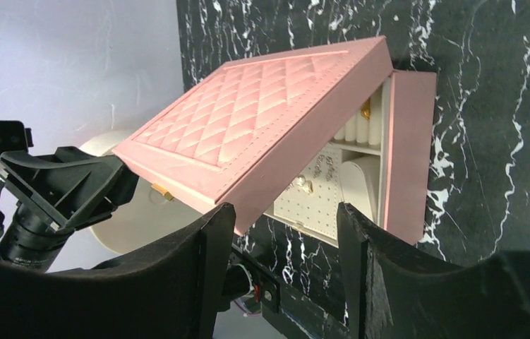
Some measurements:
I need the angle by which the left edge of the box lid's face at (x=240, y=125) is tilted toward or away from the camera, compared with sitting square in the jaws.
24 degrees away.
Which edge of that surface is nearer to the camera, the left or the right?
Right.
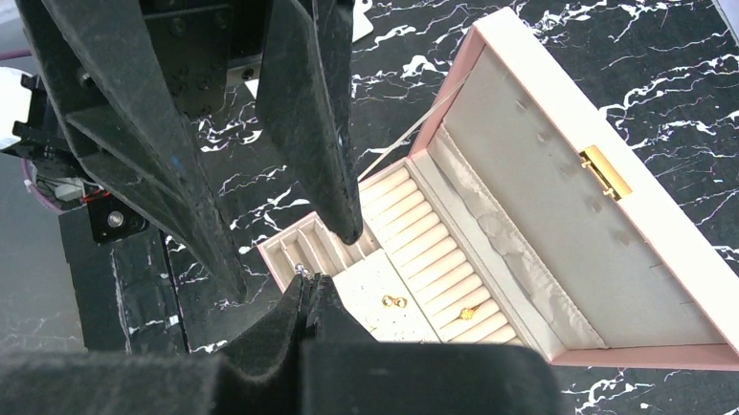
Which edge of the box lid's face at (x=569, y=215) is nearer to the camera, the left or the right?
Right.
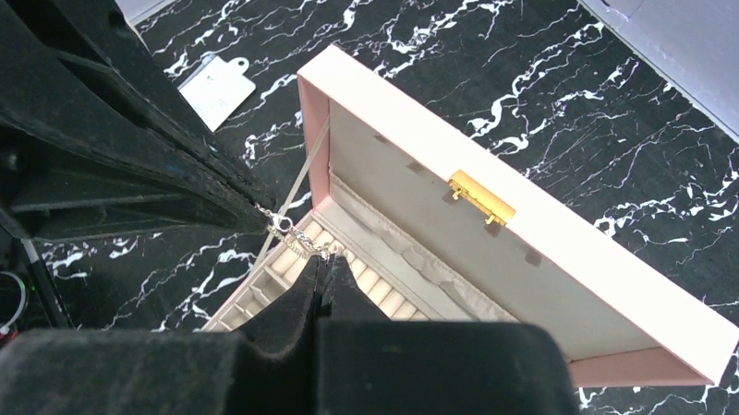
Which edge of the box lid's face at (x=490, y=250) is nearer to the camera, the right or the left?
Right.
